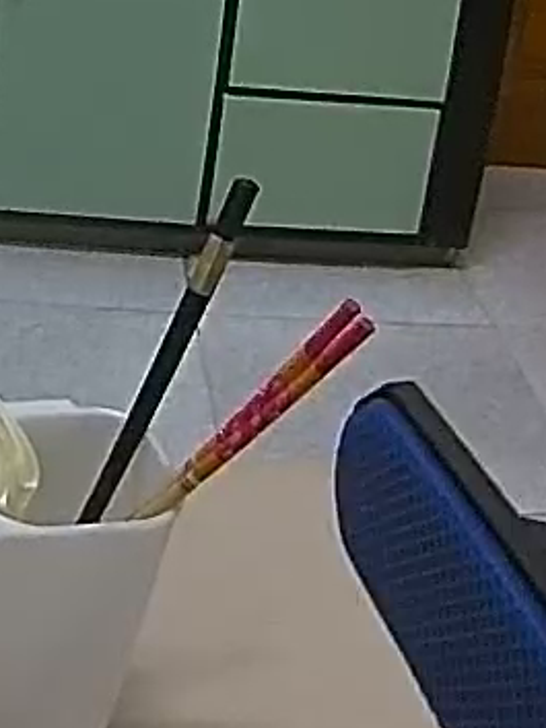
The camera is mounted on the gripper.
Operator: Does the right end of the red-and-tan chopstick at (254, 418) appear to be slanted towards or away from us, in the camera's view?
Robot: towards us
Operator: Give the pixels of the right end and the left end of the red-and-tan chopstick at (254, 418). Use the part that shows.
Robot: (362, 311) and (142, 520)
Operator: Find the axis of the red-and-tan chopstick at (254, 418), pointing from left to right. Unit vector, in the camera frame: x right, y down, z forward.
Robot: (0.62, -0.61, -0.49)
